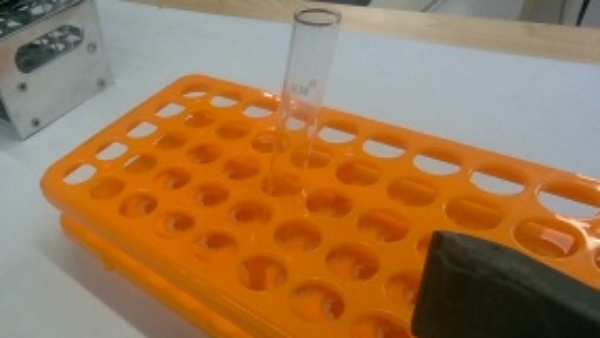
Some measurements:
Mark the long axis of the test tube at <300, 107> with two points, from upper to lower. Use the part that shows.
<320, 8> and <283, 195>
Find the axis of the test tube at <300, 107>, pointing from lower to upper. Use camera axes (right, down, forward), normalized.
[0.13, -0.68, -0.72]
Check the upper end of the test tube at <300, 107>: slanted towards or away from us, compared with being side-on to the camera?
Towards us.
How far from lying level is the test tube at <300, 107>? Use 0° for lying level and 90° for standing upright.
79 degrees.
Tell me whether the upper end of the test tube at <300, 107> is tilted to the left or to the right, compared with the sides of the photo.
To the right.
